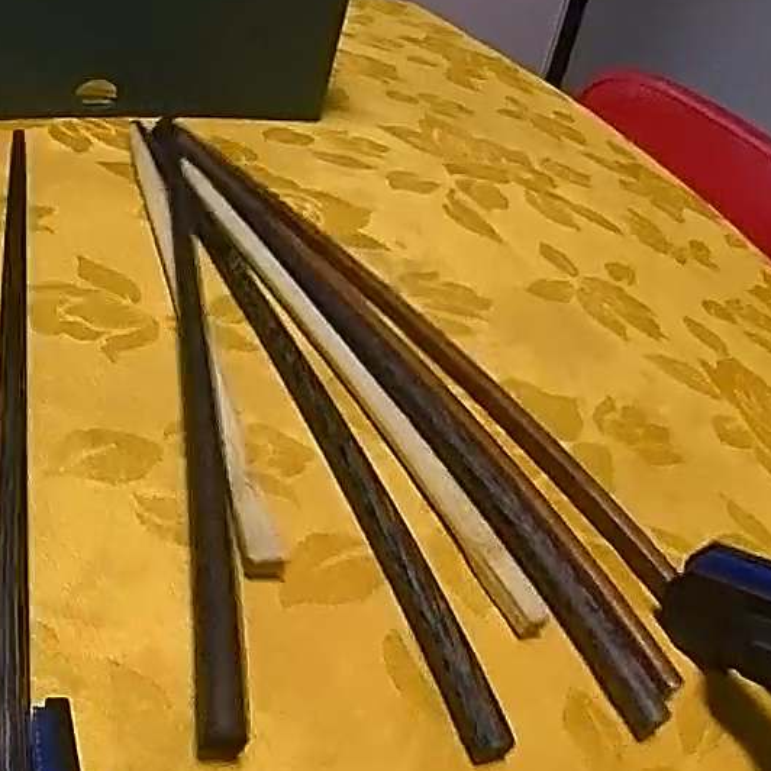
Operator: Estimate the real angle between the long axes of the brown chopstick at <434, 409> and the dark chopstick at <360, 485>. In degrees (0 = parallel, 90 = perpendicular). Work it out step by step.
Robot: Ends: lower <661, 726>; upper <164, 123>
Axis, upper to lower (right, down, forward): [0.54, 0.63, -0.56]
Other ends: upper <200, 221>; lower <495, 760>
Other axis, lower to upper: [-0.43, -0.62, 0.65]
Result: 8 degrees
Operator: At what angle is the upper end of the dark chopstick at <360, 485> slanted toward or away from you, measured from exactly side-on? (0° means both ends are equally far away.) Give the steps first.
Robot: Ends: upper <200, 221>; lower <495, 760>
Axis, lower to upper (right, down, forward): [-0.43, -0.62, 0.65]
Result: away from me by 42 degrees
